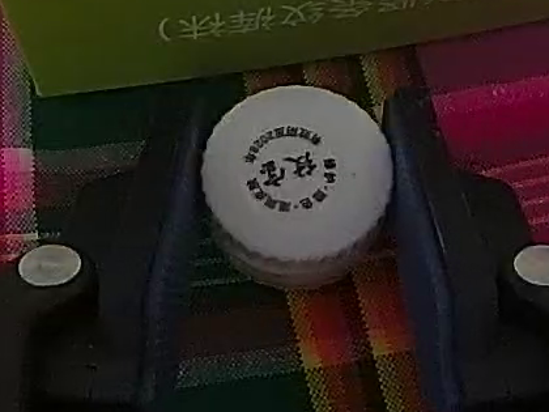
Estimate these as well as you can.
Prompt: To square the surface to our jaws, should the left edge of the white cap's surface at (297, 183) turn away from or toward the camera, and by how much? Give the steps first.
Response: Normal (right, down, forward): (-0.01, -0.25, -0.97)
Line between the fingertips: (1.00, 0.01, -0.01)
Result: 0°

